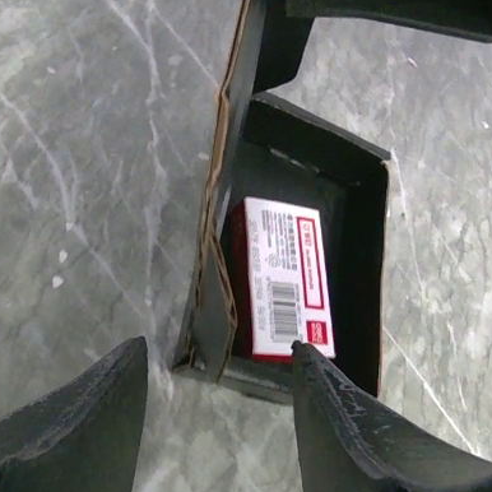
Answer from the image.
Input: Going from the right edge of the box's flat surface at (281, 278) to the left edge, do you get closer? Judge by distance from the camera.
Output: yes
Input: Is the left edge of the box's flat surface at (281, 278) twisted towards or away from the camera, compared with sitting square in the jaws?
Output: towards
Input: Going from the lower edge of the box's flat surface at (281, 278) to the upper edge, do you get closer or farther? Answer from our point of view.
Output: farther
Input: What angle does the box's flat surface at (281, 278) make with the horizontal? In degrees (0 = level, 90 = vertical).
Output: 2 degrees
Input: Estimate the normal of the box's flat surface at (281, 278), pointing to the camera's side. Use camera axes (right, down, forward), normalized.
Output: (0.42, -0.39, -0.82)
